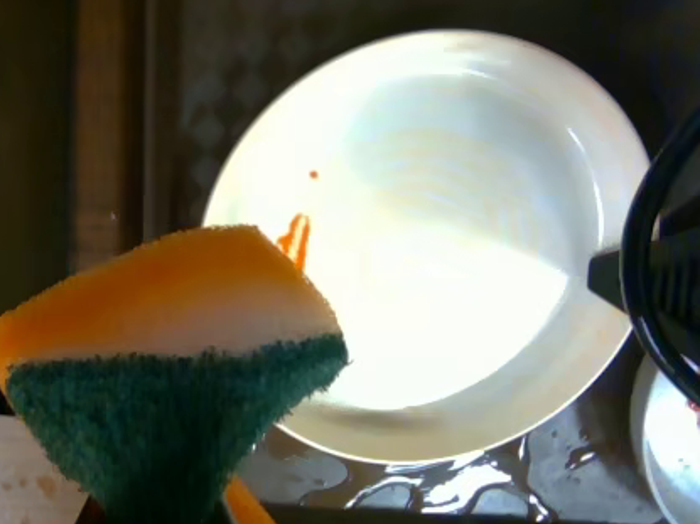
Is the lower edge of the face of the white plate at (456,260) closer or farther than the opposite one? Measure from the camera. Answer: Farther
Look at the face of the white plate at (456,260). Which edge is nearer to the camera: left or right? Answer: The left edge
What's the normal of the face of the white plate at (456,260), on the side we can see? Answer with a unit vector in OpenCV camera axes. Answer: [0.25, 0.22, -0.94]
